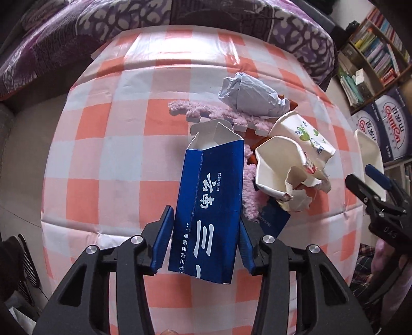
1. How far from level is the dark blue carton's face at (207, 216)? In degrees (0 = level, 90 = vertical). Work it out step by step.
Normal (right, down, forward): [-0.44, -0.36, -0.82]
Up: [0.14, -0.23, -0.96]
Result: 35 deg
